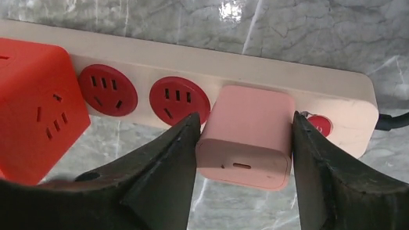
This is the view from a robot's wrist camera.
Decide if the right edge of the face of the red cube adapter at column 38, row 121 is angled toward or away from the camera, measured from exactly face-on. Away.
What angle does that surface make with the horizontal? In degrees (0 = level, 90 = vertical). 89°.
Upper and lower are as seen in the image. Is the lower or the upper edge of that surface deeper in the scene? Lower.
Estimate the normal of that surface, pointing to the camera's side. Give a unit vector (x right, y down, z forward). x=0.96, y=0.13, z=-0.24
